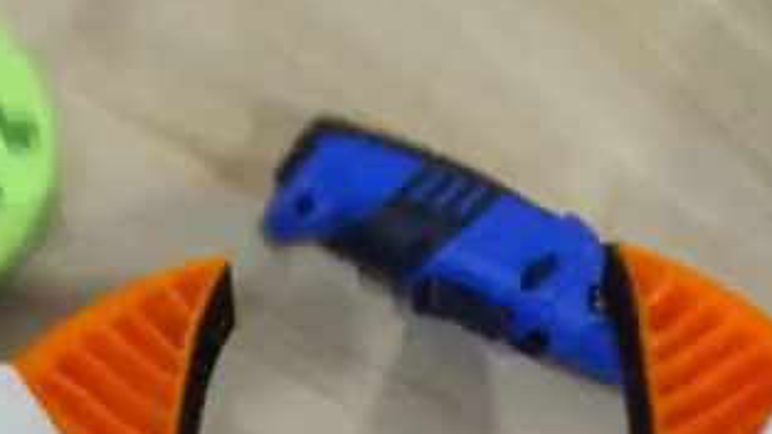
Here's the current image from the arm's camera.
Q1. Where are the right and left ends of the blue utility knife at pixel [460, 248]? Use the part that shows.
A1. [638, 350] and [288, 150]

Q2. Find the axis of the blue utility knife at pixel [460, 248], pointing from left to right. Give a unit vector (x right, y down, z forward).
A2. x=0.84, y=0.48, z=0.26

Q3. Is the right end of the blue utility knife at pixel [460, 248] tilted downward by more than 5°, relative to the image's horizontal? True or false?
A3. true

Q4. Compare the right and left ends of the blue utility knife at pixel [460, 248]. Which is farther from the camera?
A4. the right end

